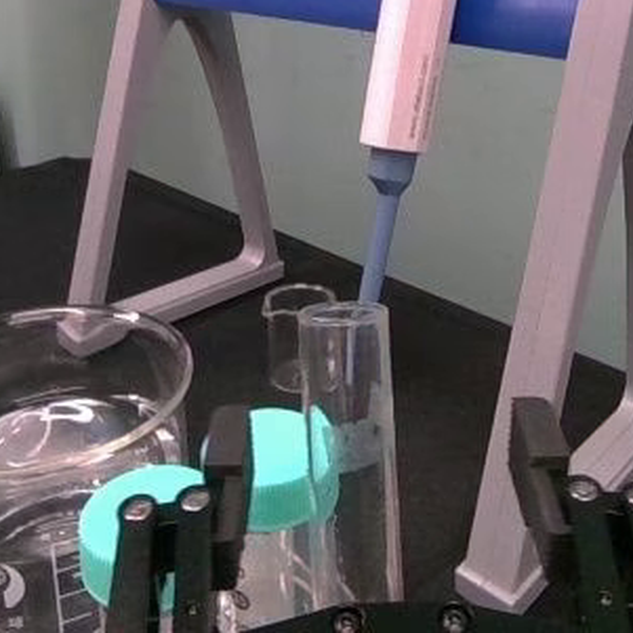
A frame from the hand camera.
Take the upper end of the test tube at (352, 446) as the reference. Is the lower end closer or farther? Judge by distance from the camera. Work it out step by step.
Ends: lower (362, 605); upper (342, 304)
Axis, upper to lower (right, down, forward): (0.07, 0.98, 0.19)
Result: farther
